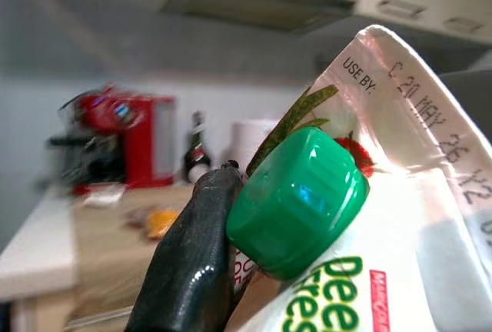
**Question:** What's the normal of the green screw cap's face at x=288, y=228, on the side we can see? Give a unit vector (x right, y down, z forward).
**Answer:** x=-0.09, y=0.23, z=-0.97

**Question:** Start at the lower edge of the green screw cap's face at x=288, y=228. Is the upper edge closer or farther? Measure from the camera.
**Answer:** closer

